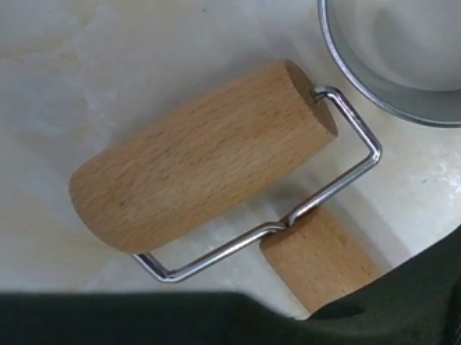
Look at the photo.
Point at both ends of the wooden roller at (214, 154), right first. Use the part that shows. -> (316, 88) and (92, 231)
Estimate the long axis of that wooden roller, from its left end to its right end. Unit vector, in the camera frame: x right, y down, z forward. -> x=0.77, y=-0.56, z=-0.31
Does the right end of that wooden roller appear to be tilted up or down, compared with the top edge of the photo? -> up
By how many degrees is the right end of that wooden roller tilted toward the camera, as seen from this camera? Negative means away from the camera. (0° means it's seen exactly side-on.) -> 19
